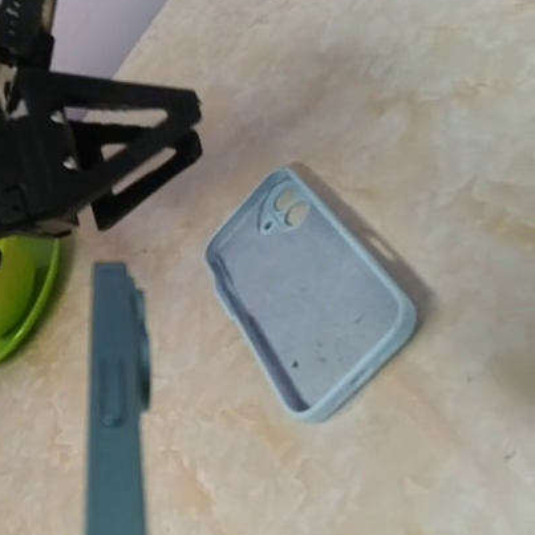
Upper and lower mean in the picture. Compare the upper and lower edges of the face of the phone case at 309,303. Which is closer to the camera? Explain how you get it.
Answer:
Normal (right, down, forward): x=-0.62, y=-0.46, z=-0.64
Result: lower
